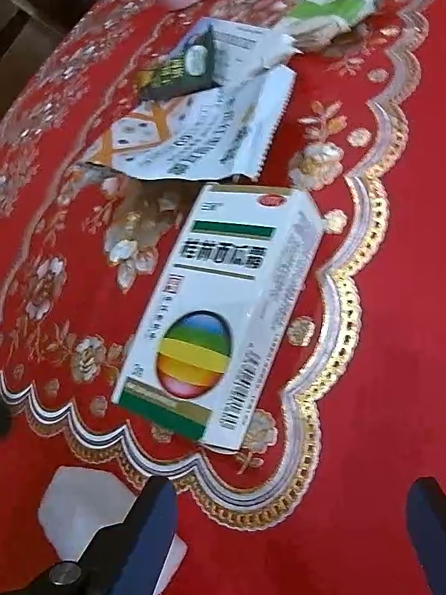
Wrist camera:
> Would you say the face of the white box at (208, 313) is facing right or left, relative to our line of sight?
left
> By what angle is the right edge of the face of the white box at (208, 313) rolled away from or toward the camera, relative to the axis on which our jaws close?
22 degrees toward the camera
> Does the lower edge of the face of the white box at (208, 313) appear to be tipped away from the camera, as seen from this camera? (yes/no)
no
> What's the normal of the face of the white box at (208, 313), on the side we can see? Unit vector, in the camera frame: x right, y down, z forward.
[-0.50, -0.40, -0.77]
